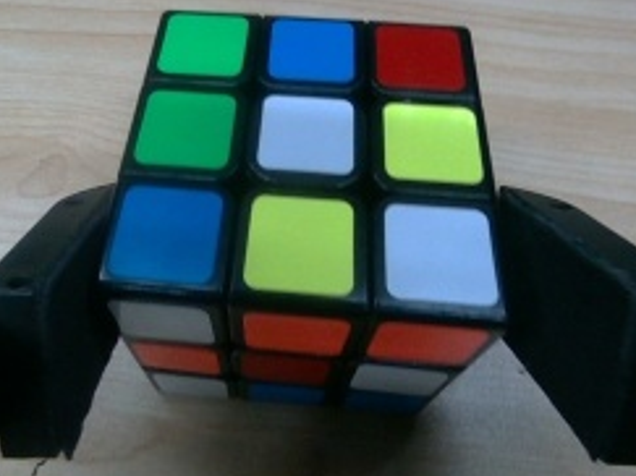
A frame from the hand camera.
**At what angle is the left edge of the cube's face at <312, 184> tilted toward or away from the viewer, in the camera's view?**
Toward the viewer by 5°

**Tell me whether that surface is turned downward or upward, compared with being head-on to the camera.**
Upward

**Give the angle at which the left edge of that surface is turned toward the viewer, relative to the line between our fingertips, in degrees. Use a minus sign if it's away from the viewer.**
-2

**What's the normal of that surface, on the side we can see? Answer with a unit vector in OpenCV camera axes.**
x=0.08, y=-0.45, z=-0.89

